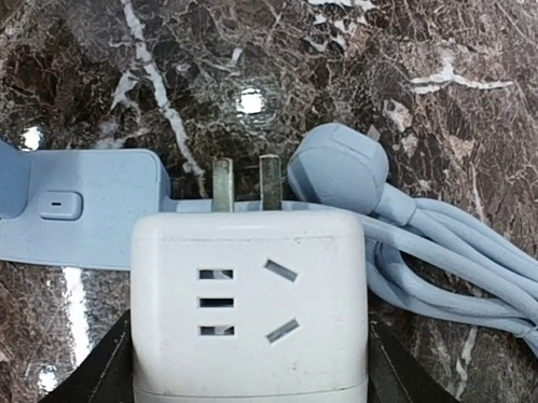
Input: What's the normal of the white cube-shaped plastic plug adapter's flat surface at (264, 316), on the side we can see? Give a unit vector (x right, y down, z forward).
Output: (0.08, -0.15, -0.98)
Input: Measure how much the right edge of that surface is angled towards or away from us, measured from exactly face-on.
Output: 4 degrees away
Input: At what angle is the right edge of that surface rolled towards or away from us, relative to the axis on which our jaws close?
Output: 3 degrees away
